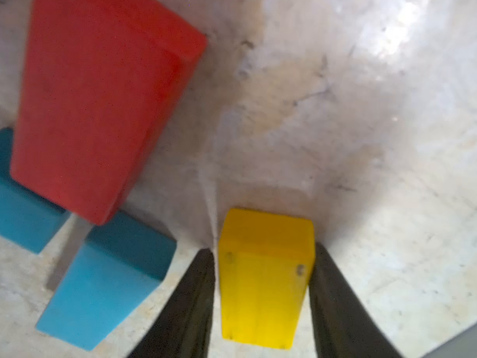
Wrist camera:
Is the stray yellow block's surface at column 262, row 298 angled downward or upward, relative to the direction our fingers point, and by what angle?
down by 3°
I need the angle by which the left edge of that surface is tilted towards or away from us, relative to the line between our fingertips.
away by 6°
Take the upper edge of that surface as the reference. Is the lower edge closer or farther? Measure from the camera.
farther
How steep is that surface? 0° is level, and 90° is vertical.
2°
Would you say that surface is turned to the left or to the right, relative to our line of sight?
left
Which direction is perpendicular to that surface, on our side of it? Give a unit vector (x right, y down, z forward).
x=-0.17, y=0.65, z=-0.74
